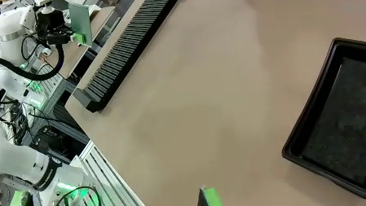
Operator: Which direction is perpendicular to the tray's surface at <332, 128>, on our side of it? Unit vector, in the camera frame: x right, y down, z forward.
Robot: [-0.66, -0.51, -0.56]
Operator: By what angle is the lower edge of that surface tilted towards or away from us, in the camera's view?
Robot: Towards us by 29°.
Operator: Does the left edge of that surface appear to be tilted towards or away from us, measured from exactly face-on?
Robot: Away from us.
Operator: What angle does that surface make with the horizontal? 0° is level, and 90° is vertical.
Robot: 3°.
